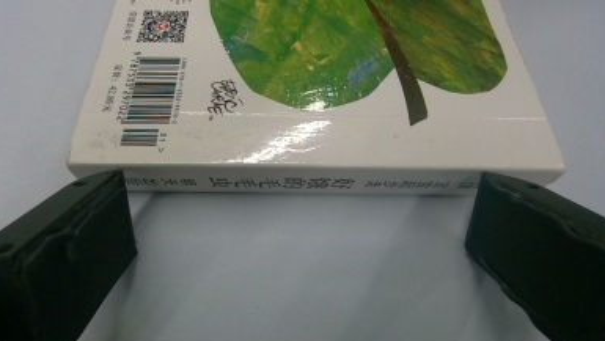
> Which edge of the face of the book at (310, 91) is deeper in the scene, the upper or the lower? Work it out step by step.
Normal (right, down, forward): x=0.08, y=-0.42, z=-0.90
Result: Upper.
